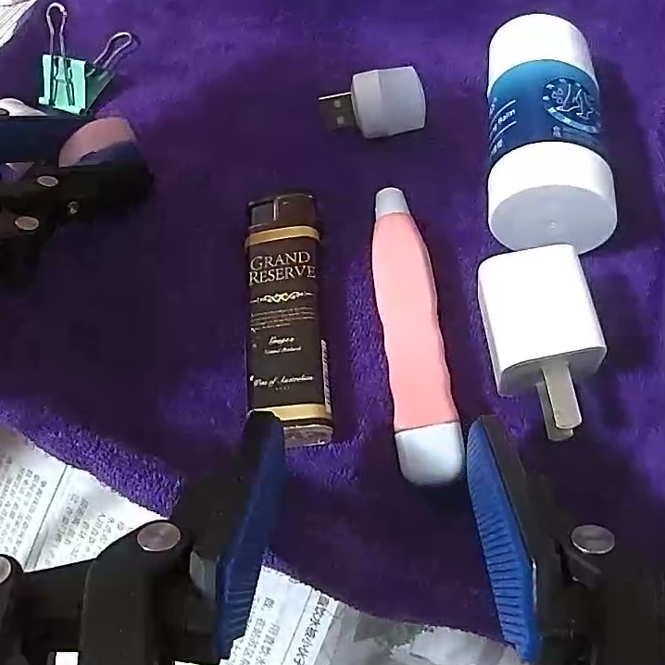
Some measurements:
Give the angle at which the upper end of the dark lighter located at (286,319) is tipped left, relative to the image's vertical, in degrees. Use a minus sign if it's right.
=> 1
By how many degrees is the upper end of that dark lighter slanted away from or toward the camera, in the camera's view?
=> away from the camera by 28 deg
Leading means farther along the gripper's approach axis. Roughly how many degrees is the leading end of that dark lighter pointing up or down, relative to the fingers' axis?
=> up by 46 deg
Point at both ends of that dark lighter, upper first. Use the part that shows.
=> (285,191) and (291,447)
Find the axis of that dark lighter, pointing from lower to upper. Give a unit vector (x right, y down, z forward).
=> [-0.06, -0.91, 0.42]
